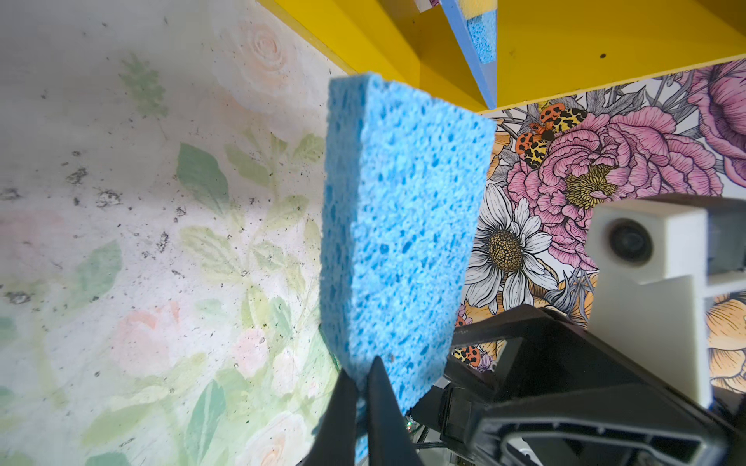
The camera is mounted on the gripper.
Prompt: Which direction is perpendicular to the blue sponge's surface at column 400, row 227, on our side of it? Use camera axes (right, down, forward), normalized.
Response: (0.65, 0.27, -0.71)

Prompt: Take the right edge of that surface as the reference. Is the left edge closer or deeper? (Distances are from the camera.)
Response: Closer

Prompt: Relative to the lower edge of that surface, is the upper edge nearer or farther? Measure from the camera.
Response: Nearer

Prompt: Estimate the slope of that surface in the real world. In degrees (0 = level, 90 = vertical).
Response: 21 degrees

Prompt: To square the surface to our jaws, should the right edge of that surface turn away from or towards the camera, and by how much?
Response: Turn it towards the camera by 38 degrees

